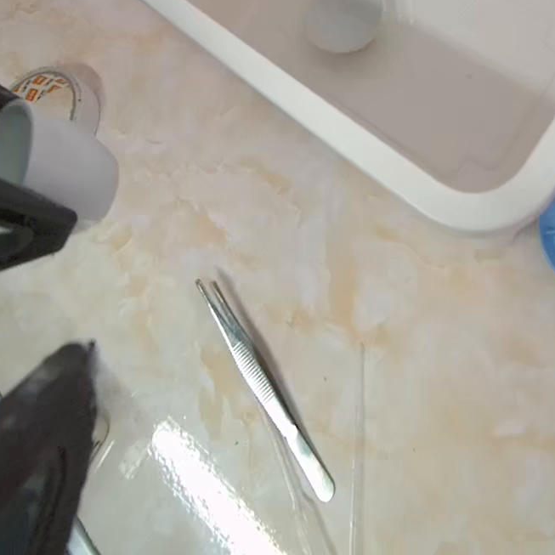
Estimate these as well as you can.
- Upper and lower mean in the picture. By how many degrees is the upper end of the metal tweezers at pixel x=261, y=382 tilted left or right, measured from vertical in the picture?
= Left by 30 deg
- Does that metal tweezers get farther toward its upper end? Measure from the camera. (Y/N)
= Y
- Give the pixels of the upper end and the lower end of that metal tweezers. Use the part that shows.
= x=200, y=276 and x=329, y=500
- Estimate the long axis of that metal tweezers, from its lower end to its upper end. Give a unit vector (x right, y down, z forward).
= [-0.56, -0.74, 0.38]
